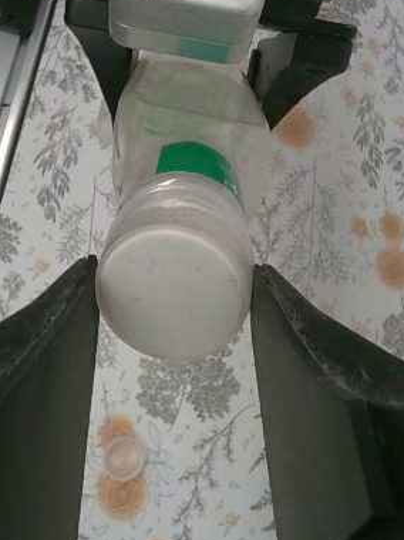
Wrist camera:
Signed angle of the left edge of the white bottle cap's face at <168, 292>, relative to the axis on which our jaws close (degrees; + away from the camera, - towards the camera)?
3
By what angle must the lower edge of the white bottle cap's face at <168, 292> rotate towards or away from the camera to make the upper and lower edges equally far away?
turn it 29° towards the camera
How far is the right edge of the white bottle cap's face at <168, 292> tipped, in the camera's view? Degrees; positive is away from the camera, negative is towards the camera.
-6
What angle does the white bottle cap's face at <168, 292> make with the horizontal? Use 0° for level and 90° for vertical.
39°
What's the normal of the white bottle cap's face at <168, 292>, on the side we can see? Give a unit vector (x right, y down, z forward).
[-0.03, 0.45, -0.89]
